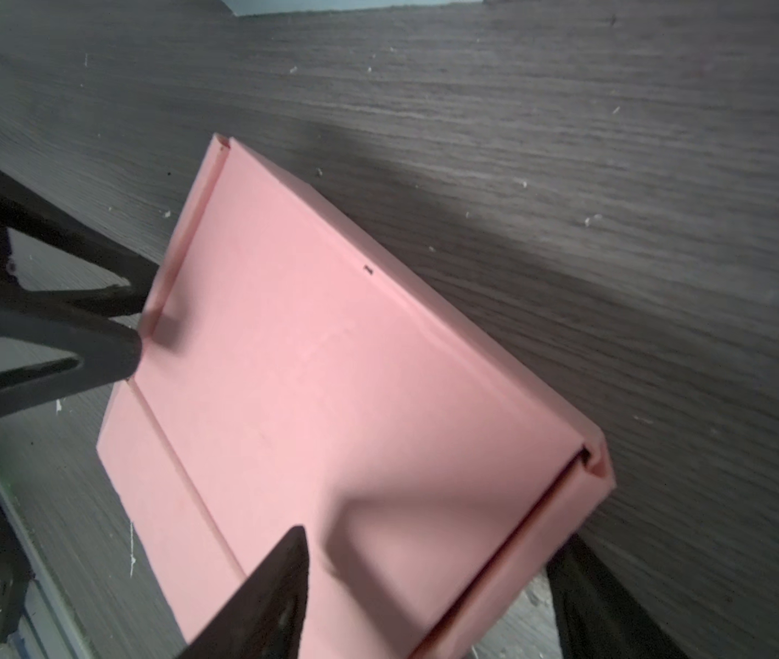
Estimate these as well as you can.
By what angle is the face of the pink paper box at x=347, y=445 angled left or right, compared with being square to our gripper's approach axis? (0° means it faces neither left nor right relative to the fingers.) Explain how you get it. Normal (right, down, forward): [-0.56, -0.06, -0.83]
Fingers: [0.09, -0.44, 0.89]
Result: left by 32 deg
